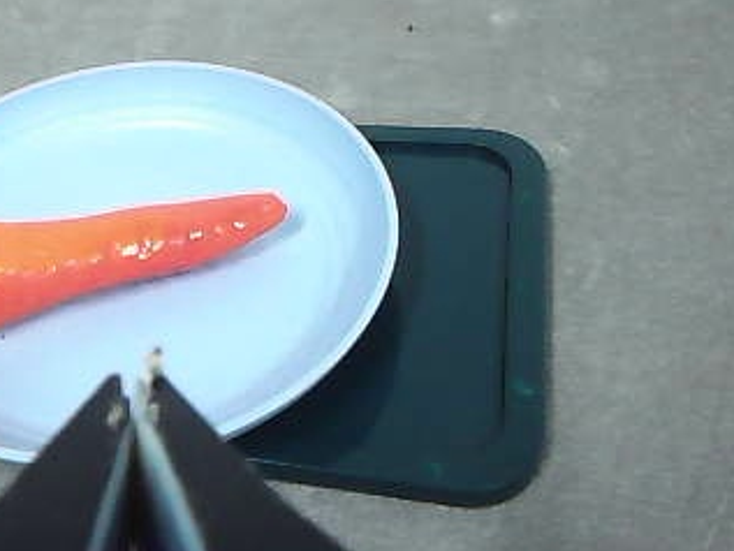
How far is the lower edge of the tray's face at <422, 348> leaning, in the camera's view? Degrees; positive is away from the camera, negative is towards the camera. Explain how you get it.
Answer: Normal (right, down, forward): (0.01, -0.68, -0.74)
Result: -39
